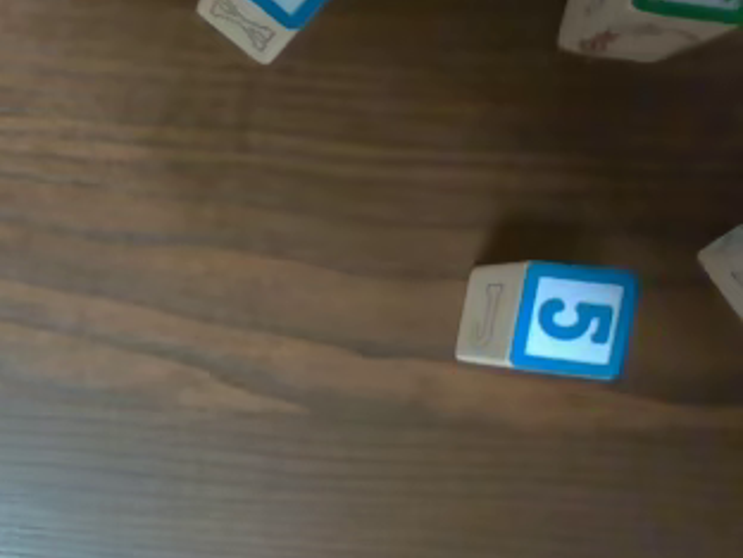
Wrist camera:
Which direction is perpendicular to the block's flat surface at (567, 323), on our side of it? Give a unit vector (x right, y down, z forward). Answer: [0.36, -0.03, -0.93]
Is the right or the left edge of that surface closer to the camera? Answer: Left.
